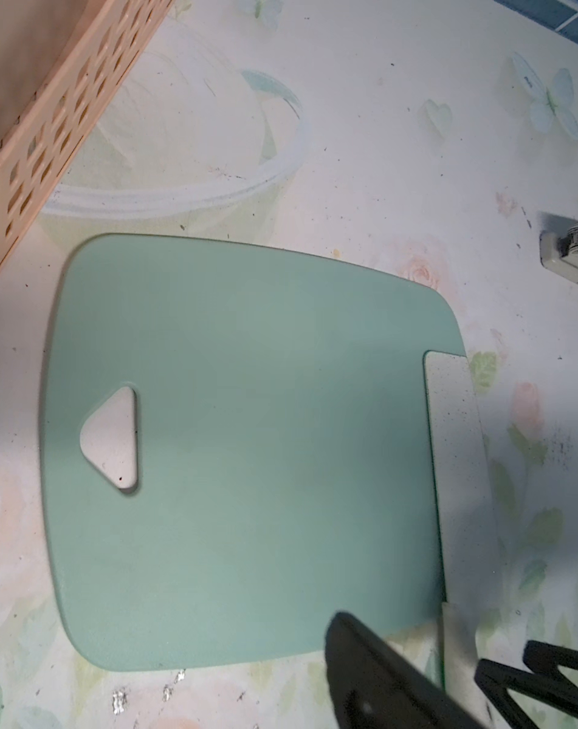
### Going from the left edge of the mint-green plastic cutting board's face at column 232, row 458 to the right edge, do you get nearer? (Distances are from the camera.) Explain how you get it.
Normal (right, down, forward): x=0.63, y=-0.15, z=-0.76
Result: No

